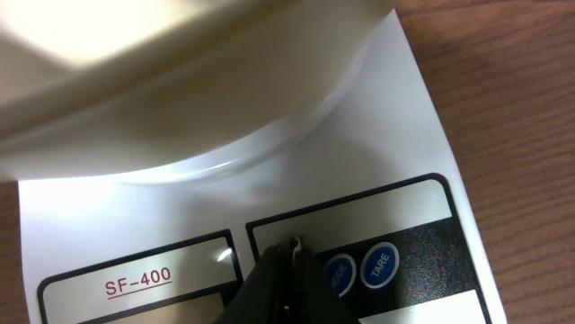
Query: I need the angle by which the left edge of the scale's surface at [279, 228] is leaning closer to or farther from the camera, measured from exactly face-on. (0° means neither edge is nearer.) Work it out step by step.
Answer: Normal (right, down, forward): (-0.06, -0.12, -0.99)
Result: 5° farther from the camera.
